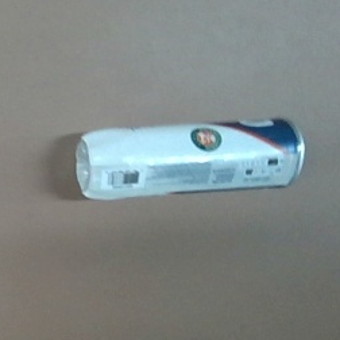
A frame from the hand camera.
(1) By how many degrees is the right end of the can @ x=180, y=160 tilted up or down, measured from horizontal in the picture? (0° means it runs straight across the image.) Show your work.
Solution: Ends: right x=304, y=152; left x=75, y=167
Result: 4° up.
